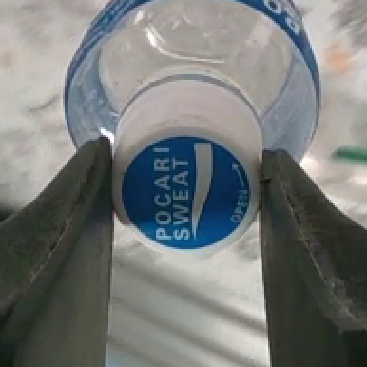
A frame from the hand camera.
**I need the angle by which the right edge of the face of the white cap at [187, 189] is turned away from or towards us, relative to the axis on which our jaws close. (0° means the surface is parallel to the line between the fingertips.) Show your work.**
Normal (right, down, forward): x=0.02, y=0.44, z=-0.90
Line between the fingertips: x=1.00, y=0.01, z=-0.02
Result: 3 degrees away

